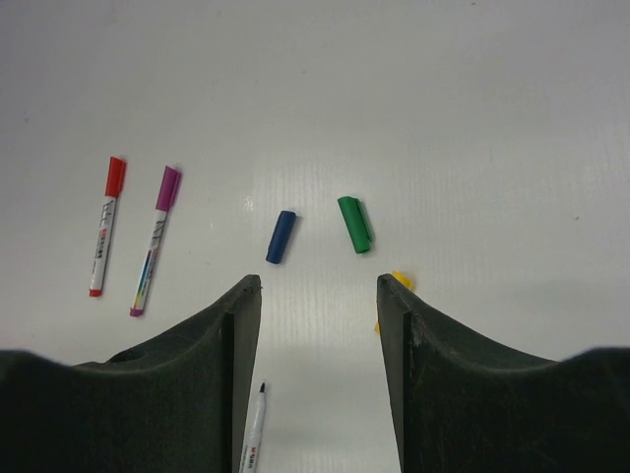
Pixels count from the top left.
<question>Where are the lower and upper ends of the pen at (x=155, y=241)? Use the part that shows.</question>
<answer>(x=136, y=316) and (x=173, y=168)</answer>
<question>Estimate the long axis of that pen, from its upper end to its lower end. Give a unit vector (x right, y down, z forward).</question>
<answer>[-0.22, 0.97, -0.06]</answer>
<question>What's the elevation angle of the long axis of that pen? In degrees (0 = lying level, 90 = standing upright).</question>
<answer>1 degree.</answer>
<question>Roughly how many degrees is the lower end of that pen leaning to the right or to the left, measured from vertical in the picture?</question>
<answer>14 degrees to the left.</answer>
